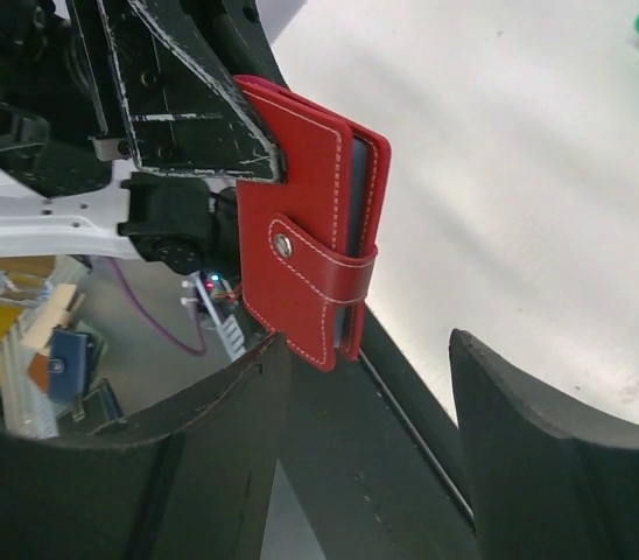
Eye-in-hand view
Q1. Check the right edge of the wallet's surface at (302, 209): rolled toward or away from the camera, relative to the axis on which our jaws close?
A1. toward the camera

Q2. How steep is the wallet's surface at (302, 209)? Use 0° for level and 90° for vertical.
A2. 33°

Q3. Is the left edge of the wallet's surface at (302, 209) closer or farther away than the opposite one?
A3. farther away

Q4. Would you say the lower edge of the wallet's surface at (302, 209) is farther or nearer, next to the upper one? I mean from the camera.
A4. farther

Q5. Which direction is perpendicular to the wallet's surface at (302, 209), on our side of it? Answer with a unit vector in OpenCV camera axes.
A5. x=-0.76, y=0.27, z=-0.59

